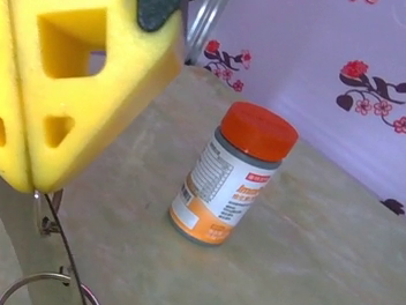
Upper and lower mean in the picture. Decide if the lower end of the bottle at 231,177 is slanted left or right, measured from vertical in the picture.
Left.
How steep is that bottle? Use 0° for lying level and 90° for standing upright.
88 deg.
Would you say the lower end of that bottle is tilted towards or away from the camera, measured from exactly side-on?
Away.
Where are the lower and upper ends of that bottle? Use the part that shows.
189,238 and 274,113
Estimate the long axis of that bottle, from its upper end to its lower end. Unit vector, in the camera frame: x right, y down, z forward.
x=-0.47, y=0.80, z=0.39
